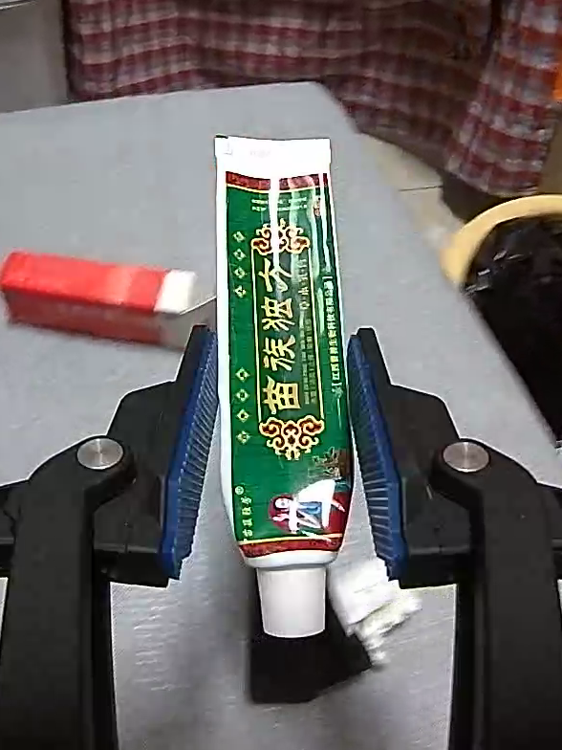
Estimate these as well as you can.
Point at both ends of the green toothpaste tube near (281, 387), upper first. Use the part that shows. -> (268, 135) and (297, 636)
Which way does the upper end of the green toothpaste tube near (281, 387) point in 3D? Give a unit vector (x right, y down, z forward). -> (-0.05, -0.98, 0.17)
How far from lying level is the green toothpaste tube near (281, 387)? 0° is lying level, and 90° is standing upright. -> 21°
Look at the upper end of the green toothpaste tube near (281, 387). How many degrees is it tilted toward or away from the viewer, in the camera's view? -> 11° away from the viewer
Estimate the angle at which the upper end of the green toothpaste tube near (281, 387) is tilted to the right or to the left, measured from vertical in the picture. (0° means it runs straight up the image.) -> 3° to the left
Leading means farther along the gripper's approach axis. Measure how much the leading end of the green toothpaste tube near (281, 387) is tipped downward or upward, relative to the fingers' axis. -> 47° upward
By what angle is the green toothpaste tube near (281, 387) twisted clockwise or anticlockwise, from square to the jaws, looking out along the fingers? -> 4° anticlockwise
